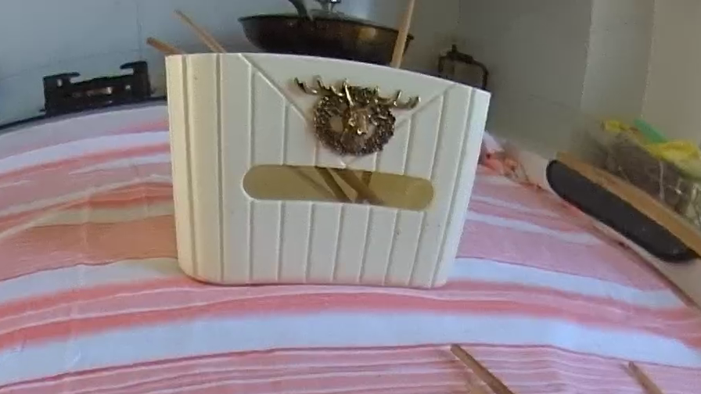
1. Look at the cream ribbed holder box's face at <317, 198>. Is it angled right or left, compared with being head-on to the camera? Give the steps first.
Normal (right, down, forward): (0.27, 0.29, -0.92)
Result: Right
